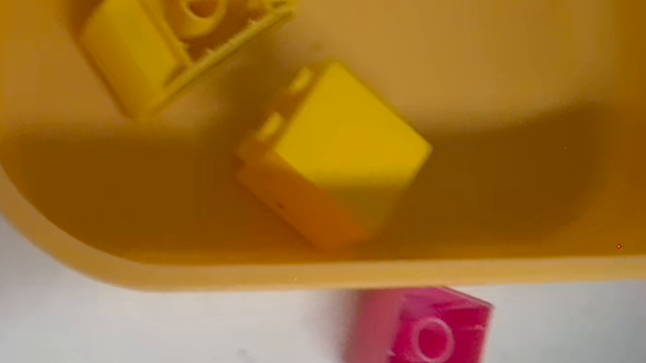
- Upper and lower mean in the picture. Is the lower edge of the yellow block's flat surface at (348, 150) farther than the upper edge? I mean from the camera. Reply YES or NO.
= NO
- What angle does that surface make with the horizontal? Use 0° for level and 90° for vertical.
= 5°
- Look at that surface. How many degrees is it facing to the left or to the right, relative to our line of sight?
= 30° right
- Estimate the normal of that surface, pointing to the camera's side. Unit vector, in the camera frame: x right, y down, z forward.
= [0.47, -0.15, -0.87]
